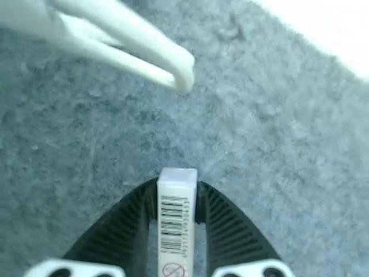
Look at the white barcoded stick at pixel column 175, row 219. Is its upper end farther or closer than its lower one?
closer
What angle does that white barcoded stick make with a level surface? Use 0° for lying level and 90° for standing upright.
8 degrees
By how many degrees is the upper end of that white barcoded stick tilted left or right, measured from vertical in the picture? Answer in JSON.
{"direction": "right", "degrees": 1}
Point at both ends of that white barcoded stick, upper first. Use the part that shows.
column 176, row 168 and column 175, row 276
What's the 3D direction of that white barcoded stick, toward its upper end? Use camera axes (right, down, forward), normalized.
(0.02, -0.97, -0.22)
